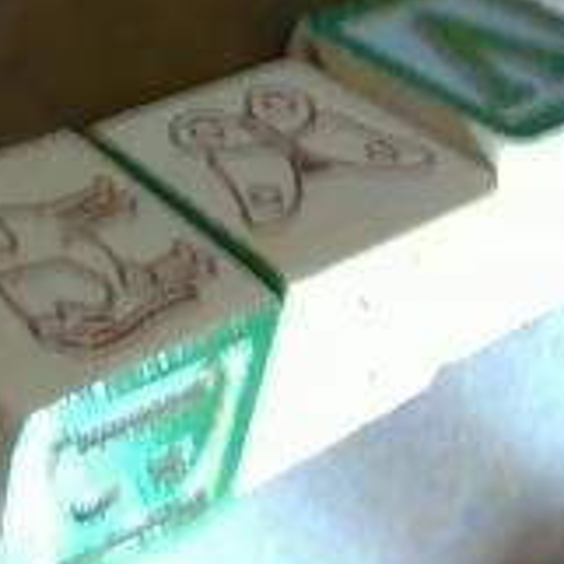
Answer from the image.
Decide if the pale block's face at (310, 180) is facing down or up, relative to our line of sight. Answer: up
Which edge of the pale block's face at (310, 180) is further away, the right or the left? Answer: right
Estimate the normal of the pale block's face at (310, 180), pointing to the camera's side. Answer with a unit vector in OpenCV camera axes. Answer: (0.21, -0.73, -0.65)
